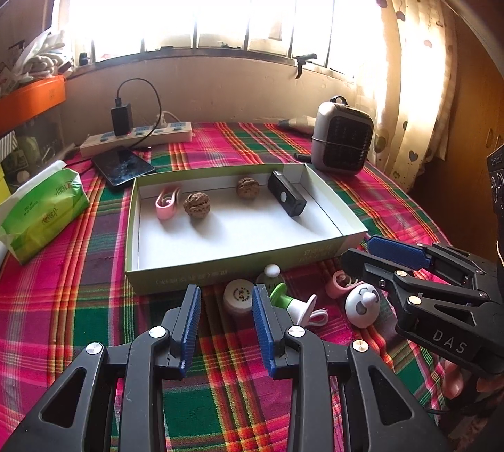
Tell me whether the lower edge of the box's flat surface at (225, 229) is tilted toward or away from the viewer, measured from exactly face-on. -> Toward the viewer
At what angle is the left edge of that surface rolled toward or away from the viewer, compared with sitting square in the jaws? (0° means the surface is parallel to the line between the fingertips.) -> 3 degrees toward the viewer
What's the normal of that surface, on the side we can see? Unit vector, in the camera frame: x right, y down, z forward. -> (0.15, -0.71, -0.69)
